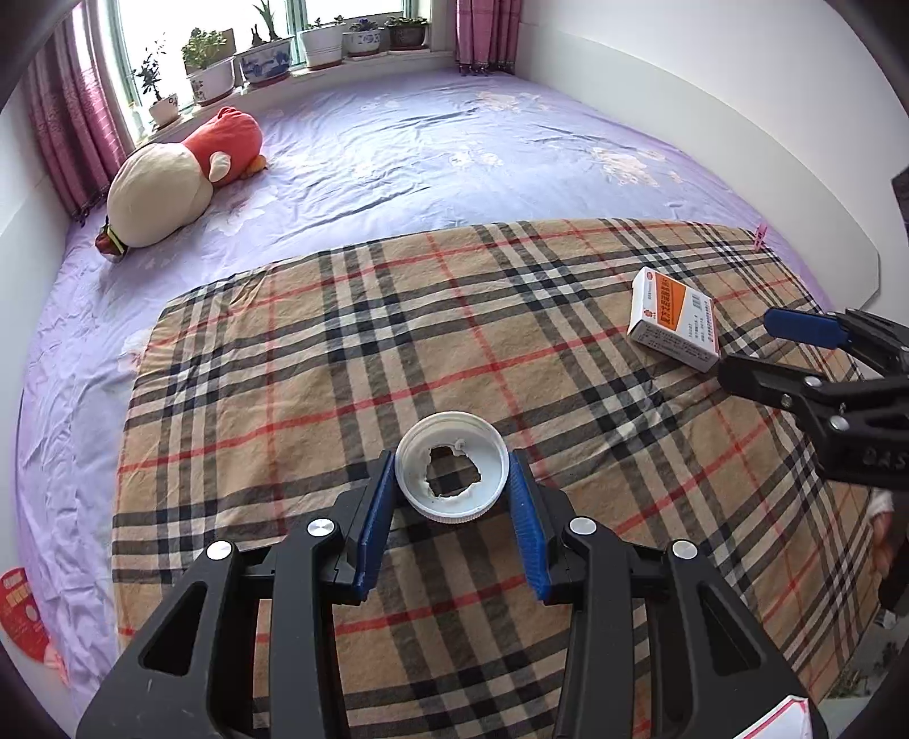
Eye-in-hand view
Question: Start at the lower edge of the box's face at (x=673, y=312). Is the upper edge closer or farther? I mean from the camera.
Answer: Farther.

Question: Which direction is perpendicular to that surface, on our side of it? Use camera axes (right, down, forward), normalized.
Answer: [0.01, -0.56, -0.83]

